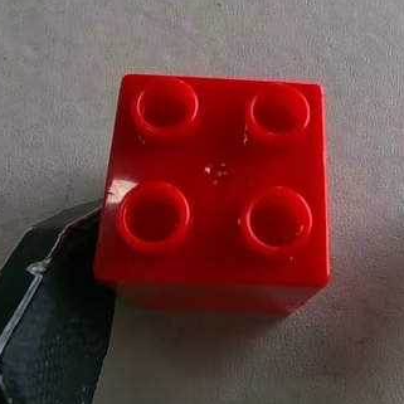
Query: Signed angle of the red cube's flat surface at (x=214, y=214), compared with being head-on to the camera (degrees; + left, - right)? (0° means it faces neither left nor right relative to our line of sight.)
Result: 2
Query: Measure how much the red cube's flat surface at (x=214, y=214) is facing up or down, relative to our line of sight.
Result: Up by 14°
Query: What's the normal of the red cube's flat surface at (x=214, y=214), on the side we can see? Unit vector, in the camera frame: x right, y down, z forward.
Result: (-0.06, -0.26, -0.96)
